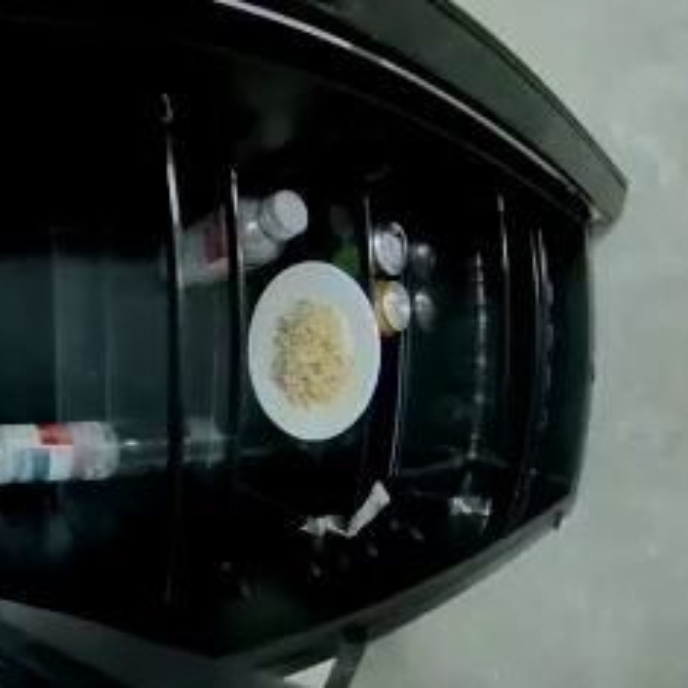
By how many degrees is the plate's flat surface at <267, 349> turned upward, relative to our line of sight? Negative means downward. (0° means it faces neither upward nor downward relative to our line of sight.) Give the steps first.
Normal (right, down, forward): (-0.58, 0.01, -0.81)
Result: -1
